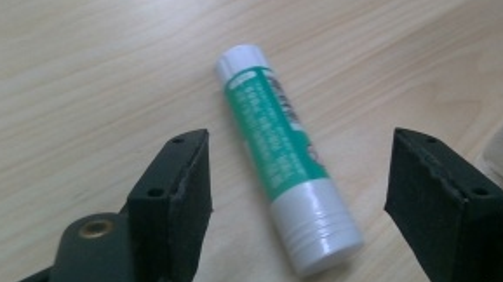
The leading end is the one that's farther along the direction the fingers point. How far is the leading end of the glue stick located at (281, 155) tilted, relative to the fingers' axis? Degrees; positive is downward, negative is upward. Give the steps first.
Ends: upper (231, 48); lower (332, 266)
Axis, lower to upper (right, down, forward): [-0.34, -0.81, 0.48]
Fingers: [0.03, -0.32, 0.95]
Result: -41
